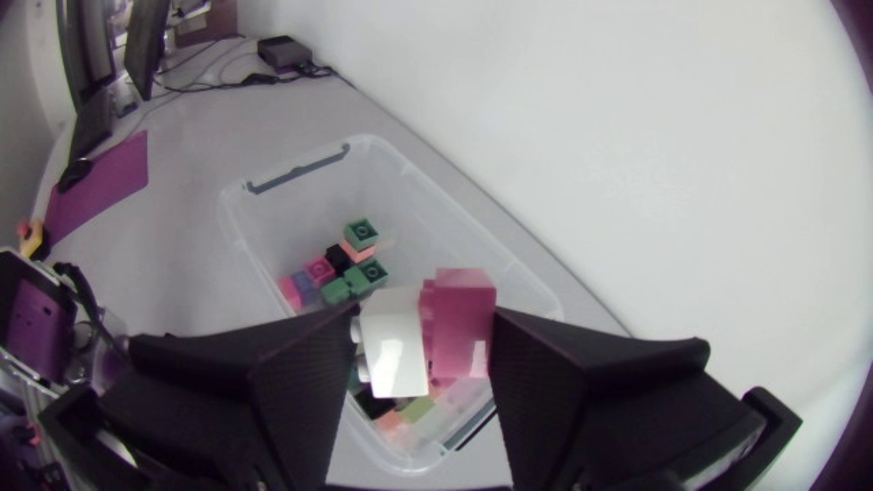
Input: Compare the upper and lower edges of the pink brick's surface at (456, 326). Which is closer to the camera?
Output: the upper edge
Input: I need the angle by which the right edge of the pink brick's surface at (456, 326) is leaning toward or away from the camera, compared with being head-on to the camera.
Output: 0°
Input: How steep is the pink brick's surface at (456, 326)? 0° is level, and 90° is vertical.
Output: 47°
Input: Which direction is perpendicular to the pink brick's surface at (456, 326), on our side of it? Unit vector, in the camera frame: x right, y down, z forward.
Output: (-0.06, 0.11, -0.99)
